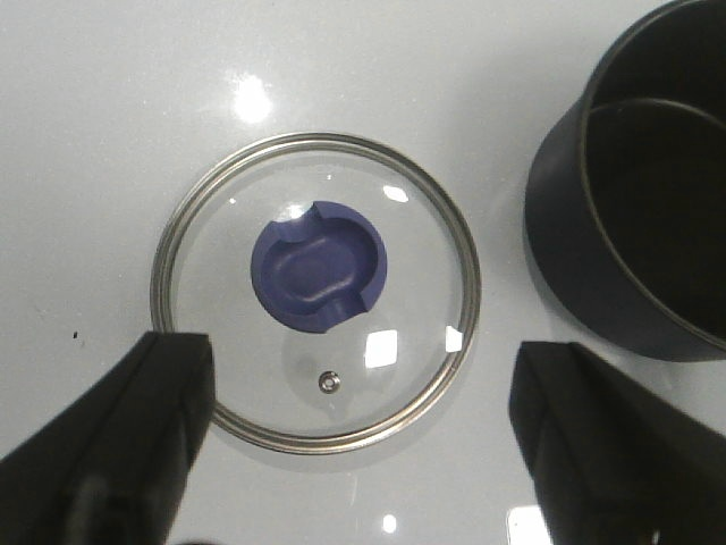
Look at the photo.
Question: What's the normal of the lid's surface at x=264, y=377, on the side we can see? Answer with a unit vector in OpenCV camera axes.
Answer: [0.05, -0.17, -0.98]

